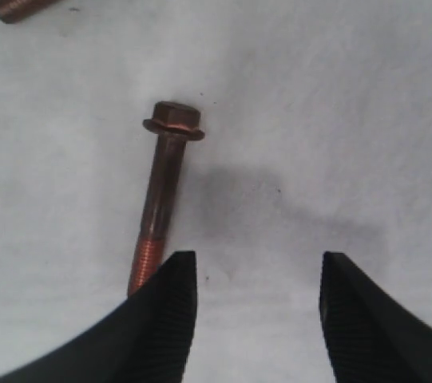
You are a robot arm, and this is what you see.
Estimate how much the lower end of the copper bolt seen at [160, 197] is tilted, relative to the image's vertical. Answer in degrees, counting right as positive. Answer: -11
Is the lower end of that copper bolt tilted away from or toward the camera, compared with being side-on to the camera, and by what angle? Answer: Away by 21 degrees
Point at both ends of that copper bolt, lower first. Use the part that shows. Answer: [141, 297] and [178, 103]
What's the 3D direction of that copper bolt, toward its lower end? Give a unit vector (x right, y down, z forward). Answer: [-0.21, 0.93, 0.30]
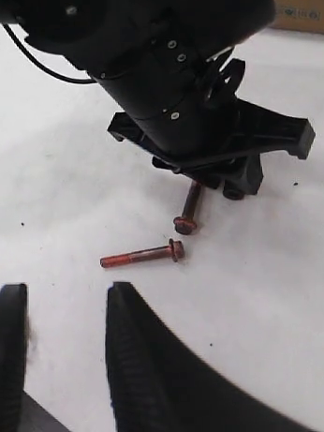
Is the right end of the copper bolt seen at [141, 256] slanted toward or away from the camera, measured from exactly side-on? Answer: Toward
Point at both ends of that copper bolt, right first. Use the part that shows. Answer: [183, 248] and [100, 263]
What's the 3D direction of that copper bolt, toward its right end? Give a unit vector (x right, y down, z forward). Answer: [0.97, -0.21, -0.15]
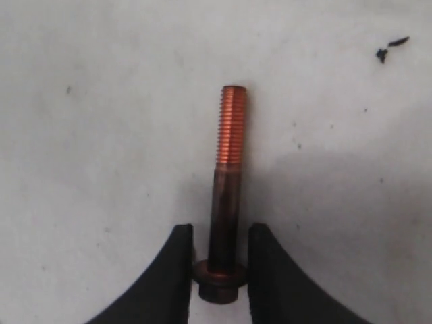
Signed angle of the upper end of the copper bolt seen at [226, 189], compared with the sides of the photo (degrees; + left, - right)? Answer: -4
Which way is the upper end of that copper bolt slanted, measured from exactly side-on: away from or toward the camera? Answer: Toward
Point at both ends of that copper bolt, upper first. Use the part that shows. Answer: [234, 85] and [218, 303]
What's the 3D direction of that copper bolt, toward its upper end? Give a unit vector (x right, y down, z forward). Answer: [0.07, -0.99, -0.11]
